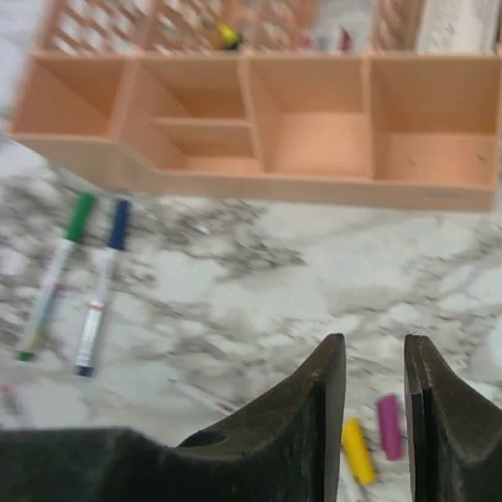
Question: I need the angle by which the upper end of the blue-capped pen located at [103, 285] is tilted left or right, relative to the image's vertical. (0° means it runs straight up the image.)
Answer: 15° right.

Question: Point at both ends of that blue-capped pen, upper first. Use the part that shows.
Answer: [126, 199] and [79, 375]

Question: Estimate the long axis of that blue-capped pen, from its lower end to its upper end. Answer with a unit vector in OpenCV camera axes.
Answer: [0.20, -0.95, 0.24]

